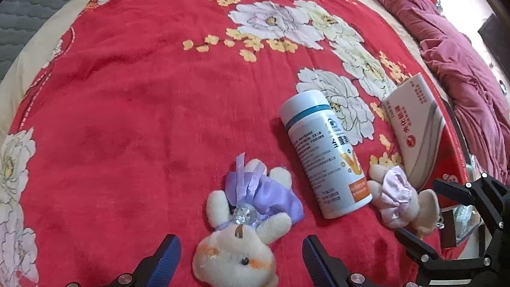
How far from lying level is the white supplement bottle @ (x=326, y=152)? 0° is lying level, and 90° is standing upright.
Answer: 4 deg
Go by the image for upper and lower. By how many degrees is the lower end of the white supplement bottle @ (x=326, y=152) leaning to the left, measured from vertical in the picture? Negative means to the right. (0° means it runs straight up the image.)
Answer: -24
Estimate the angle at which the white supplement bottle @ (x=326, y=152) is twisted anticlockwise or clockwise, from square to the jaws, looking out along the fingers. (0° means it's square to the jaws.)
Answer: anticlockwise by 23 deg
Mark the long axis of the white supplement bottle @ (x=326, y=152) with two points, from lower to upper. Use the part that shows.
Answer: (x=350, y=213) and (x=297, y=94)
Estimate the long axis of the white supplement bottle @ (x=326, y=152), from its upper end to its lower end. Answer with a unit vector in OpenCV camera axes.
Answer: [0.37, 0.88, -0.29]
